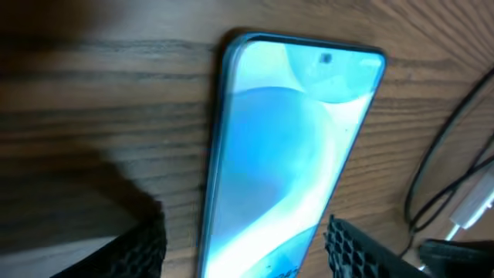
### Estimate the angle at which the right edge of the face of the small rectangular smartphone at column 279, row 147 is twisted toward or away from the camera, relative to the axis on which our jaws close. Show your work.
Normal (right, down, forward): x=0.47, y=0.49, z=-0.73
Line between the fingertips: x=1.00, y=0.01, z=0.00
Result: 29 deg away

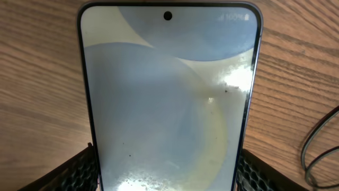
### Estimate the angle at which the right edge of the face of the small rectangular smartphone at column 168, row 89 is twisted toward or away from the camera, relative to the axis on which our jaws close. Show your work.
Normal (right, down, forward): x=-0.03, y=0.32, z=-0.95
Line between the fingertips: x=1.00, y=0.01, z=0.00
Result: 1 deg toward

